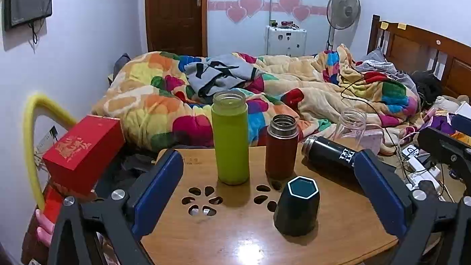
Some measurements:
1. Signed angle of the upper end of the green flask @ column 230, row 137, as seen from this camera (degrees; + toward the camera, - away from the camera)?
36
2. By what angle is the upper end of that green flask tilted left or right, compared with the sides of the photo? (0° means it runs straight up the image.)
left by 2 degrees
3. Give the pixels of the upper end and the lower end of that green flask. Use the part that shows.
column 228, row 90 and column 232, row 184
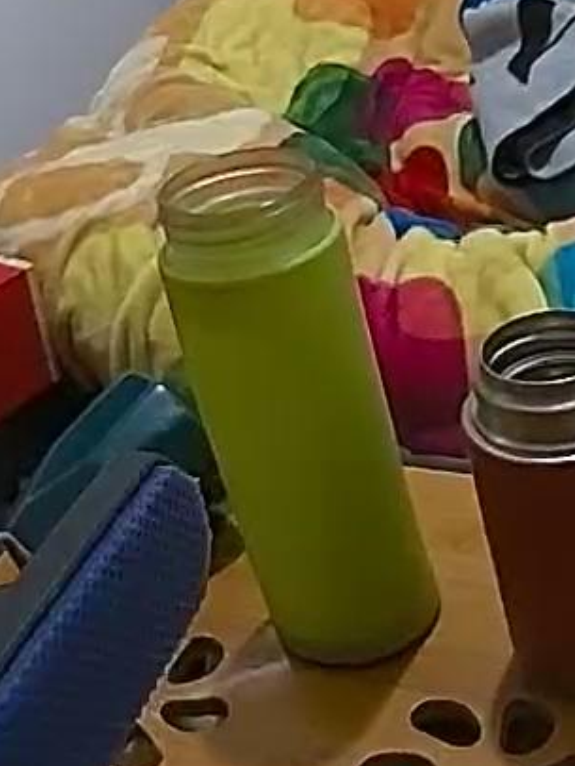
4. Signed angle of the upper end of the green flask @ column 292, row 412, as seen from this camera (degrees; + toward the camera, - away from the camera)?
31
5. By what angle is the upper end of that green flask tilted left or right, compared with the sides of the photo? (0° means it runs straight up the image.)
left by 15 degrees
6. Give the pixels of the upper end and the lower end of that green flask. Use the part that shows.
column 231, row 153 and column 368, row 666
